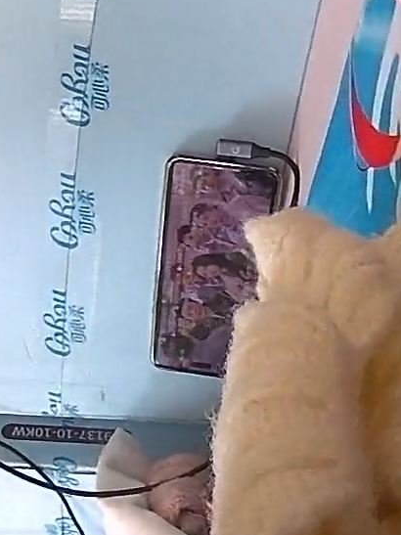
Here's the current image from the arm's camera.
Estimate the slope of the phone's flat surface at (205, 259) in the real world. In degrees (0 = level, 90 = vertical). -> 78 degrees
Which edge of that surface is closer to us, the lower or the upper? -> the upper edge
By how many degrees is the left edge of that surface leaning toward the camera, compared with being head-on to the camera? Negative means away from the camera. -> -8
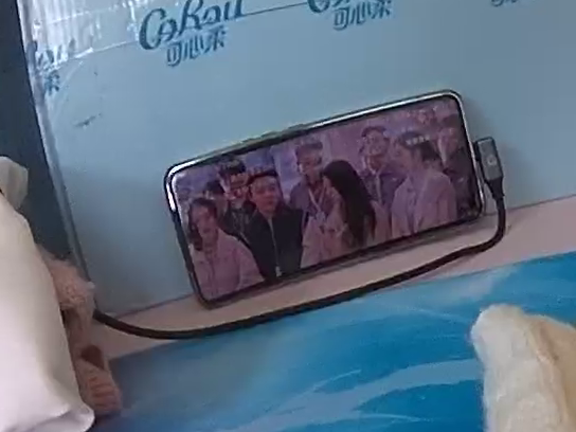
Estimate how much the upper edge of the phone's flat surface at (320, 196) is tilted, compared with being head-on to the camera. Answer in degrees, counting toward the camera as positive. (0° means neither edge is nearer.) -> 0
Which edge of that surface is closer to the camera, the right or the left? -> the left edge
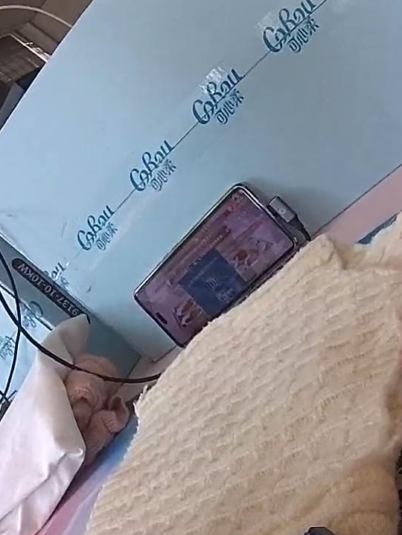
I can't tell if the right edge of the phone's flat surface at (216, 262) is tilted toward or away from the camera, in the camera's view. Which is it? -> toward the camera
